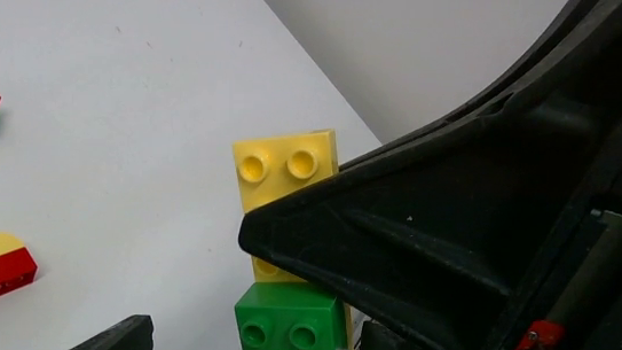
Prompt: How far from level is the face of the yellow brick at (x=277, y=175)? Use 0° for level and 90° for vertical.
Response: 62°

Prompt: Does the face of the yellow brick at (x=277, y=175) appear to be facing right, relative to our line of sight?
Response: Nope

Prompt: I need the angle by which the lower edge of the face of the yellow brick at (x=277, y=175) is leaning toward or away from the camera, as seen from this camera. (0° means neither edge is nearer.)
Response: Away by 3°

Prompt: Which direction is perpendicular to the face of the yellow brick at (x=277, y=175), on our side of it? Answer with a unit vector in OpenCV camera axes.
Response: x=-0.19, y=0.05, z=-0.98

